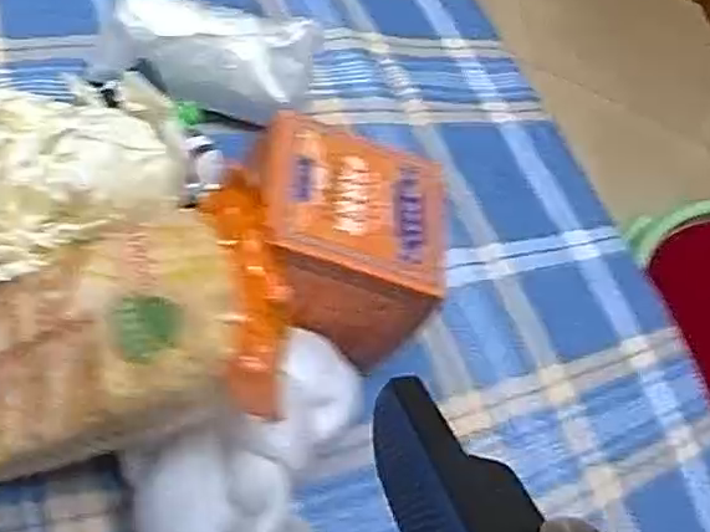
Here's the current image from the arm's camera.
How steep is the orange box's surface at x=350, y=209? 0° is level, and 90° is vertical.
1 degree.
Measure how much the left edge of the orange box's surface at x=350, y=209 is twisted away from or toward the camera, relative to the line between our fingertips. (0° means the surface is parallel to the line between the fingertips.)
14 degrees toward.
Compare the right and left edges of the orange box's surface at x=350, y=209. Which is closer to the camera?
Left.
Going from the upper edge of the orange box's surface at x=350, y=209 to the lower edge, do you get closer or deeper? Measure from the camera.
Closer.
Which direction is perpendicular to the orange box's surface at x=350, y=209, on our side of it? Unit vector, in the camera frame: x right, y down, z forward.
x=0.43, y=-0.52, z=-0.74
